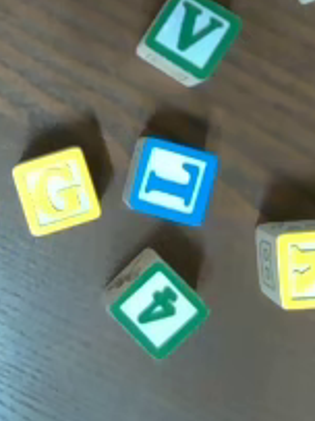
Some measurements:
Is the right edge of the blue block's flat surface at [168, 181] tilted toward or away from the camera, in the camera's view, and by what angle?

Away by 10 degrees

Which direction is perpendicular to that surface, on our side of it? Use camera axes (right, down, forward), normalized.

x=0.15, y=0.13, z=-0.98

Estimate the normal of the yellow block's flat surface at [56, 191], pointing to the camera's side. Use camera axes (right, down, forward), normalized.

x=0.13, y=0.14, z=-0.98

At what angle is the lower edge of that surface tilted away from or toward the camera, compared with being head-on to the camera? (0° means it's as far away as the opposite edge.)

Away by 7 degrees

